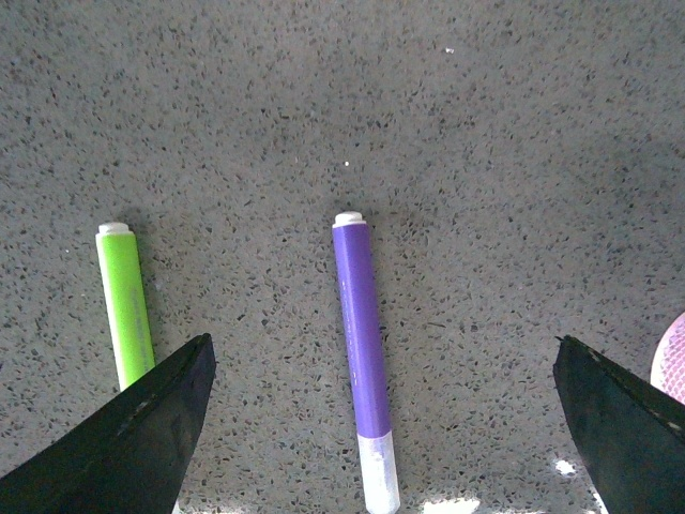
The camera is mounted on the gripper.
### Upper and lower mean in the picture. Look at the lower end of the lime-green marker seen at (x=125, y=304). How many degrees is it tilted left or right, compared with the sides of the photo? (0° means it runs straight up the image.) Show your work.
Ends: lower (x=137, y=387); upper (x=115, y=222)
Result: 8 degrees right

